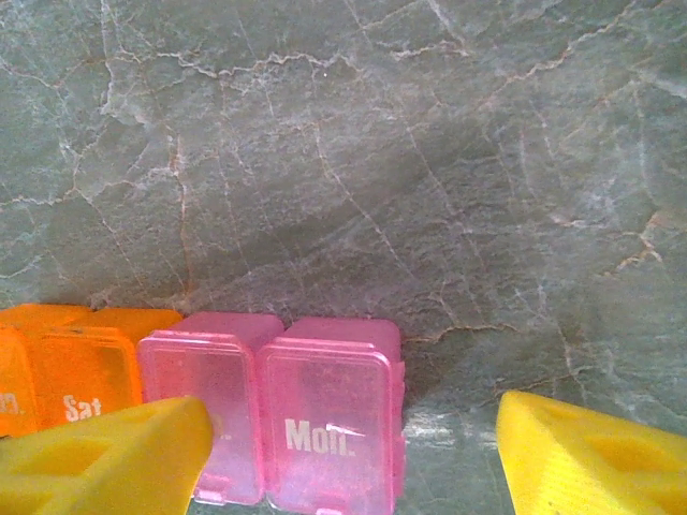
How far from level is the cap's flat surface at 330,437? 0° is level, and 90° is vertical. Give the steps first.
Normal (right, down, forward): [-0.22, 0.25, -0.94]
Up: [-0.24, 0.19, -0.95]
Result: 4°
